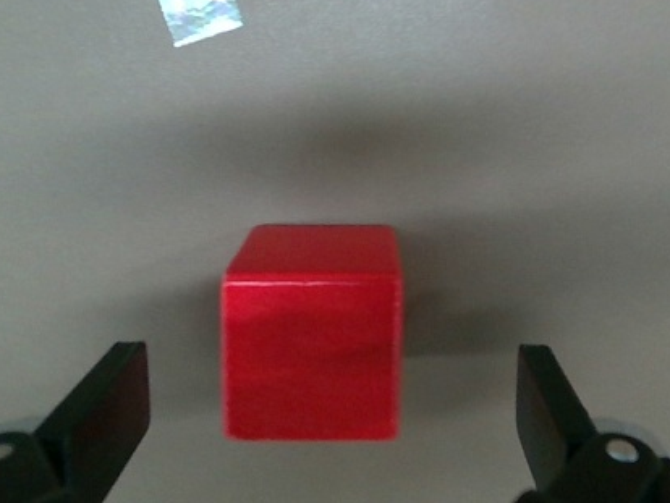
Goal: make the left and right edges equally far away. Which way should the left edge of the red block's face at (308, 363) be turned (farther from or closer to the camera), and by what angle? turn it closer to the camera by 5°
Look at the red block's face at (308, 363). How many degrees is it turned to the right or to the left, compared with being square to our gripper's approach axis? right by 1°
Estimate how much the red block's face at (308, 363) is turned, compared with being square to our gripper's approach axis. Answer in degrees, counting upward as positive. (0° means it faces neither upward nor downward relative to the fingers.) -2
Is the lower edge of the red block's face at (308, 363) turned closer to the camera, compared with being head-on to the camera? no
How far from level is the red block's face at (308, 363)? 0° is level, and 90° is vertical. 2°
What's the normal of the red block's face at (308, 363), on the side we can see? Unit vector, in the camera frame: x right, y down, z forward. (-0.04, 0.32, -0.95)
